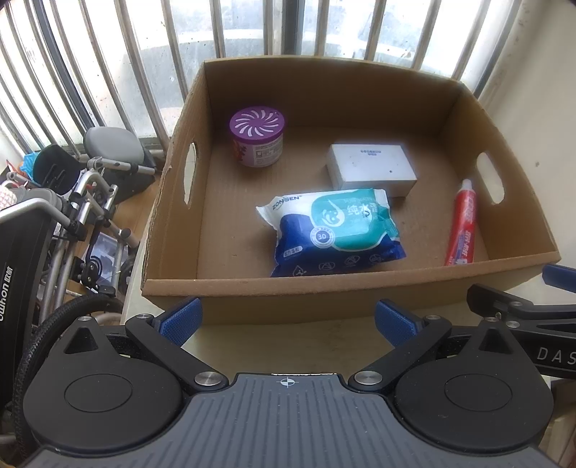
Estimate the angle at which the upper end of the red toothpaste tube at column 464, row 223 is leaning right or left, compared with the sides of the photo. 5 degrees right
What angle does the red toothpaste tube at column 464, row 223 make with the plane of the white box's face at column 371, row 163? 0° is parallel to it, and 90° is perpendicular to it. 7 degrees
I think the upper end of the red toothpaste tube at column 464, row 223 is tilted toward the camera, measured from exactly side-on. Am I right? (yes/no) No
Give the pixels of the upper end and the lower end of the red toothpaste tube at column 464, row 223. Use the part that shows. column 466, row 179 and column 458, row 268
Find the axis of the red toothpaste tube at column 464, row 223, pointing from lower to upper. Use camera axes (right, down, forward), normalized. (0.37, -0.87, 0.32)
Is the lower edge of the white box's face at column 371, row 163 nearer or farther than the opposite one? Nearer
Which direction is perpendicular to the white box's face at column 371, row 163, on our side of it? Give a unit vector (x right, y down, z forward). (0.02, -0.45, -0.89)
